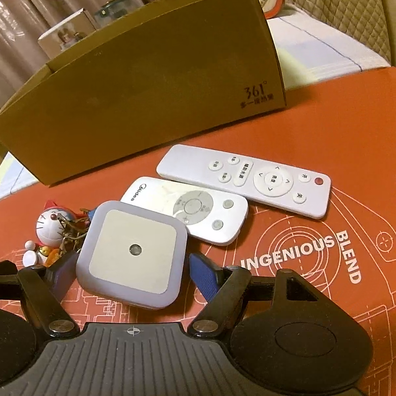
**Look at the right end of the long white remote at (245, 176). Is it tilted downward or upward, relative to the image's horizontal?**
Downward

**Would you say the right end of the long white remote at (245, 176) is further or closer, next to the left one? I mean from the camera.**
Closer

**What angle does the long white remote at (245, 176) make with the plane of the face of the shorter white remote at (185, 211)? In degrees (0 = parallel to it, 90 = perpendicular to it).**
6 degrees

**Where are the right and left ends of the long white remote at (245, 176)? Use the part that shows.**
(329, 200) and (158, 157)

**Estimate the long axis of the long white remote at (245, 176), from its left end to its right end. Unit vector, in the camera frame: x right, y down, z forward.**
(0.86, 0.26, -0.44)

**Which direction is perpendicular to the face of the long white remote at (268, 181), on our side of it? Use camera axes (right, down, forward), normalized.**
(-0.22, -0.54, -0.81)

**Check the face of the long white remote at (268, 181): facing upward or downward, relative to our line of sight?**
Upward

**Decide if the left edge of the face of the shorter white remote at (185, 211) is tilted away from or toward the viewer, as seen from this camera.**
Away from the viewer

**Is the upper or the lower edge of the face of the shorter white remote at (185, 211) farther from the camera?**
The upper edge

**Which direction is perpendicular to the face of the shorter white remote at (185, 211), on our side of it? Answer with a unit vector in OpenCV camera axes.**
(-0.33, -0.57, -0.76)

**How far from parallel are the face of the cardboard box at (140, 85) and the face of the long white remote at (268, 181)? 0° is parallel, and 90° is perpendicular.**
87 degrees

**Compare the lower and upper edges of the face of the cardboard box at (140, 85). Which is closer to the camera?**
The upper edge

